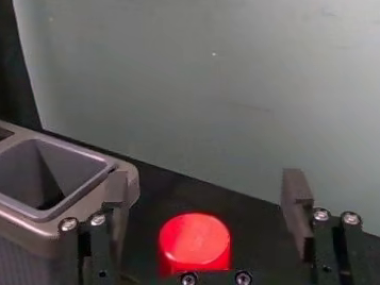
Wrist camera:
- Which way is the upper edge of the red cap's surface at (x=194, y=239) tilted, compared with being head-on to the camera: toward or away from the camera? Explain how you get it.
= Normal (right, down, forward): [-0.05, -0.76, -0.64]
Result: away
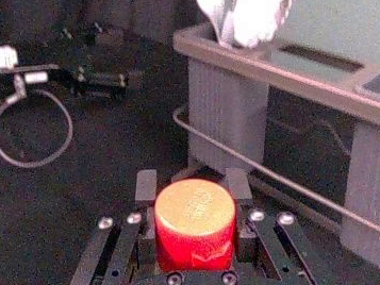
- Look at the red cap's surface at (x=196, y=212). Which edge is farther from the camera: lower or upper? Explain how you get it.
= Normal (right, down, forward): [0.00, -0.84, -0.54]
Result: upper
